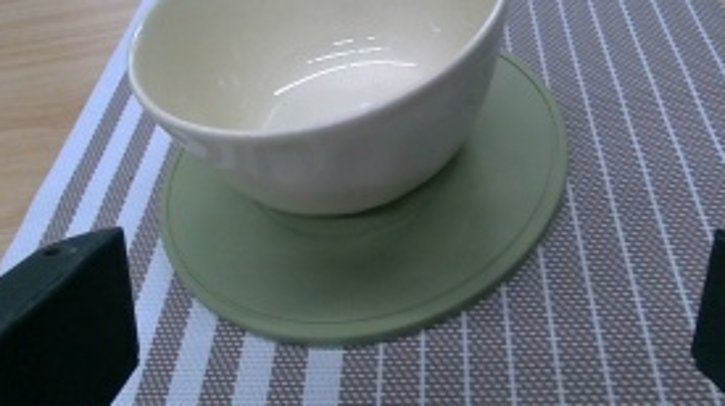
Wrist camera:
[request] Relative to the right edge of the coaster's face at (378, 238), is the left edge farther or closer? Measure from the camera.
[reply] farther
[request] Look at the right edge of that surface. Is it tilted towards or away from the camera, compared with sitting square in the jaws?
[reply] towards
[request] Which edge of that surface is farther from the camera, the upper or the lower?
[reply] upper
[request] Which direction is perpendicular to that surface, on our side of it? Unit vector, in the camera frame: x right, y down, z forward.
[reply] (-0.21, -0.62, -0.76)
